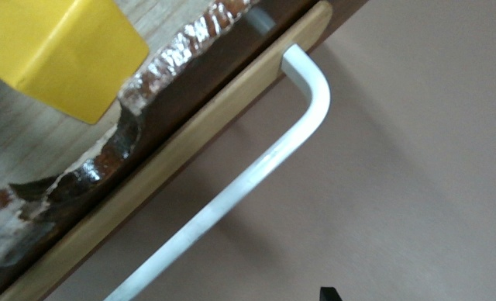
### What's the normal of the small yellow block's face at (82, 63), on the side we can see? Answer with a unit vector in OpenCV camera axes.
(0.71, 0.65, -0.26)

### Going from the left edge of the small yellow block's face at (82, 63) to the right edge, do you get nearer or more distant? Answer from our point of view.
more distant

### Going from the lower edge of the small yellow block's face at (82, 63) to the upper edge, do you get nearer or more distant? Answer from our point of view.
nearer

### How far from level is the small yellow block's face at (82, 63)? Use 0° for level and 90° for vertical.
87 degrees

